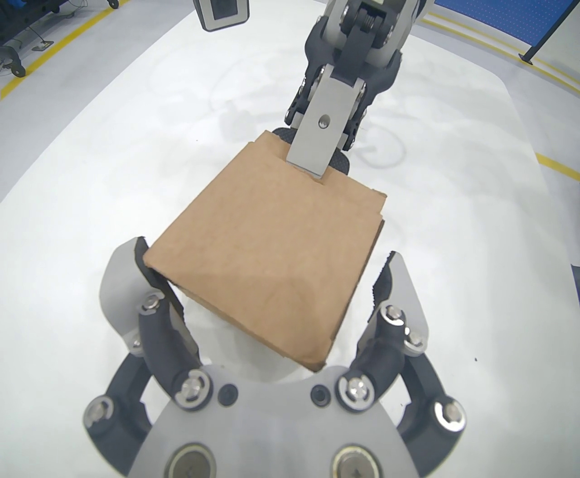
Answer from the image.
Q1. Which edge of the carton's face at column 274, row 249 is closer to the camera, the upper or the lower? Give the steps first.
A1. Normal (right, down, forward): (0.17, -0.39, -0.91)
Result: the lower edge

